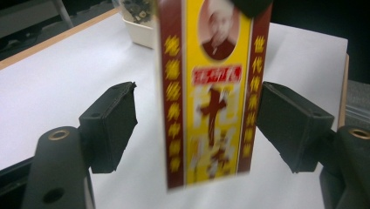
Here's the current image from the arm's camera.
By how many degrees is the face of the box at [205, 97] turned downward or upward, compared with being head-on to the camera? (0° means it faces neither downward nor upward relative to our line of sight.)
down by 17 degrees
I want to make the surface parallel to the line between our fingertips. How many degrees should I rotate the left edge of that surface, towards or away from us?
turn it away from us by 14 degrees
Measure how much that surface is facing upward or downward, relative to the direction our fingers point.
down by 1 degree
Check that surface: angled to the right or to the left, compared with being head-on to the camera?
right
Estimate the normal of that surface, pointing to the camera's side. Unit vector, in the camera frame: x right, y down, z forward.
[0.25, 0.30, -0.92]
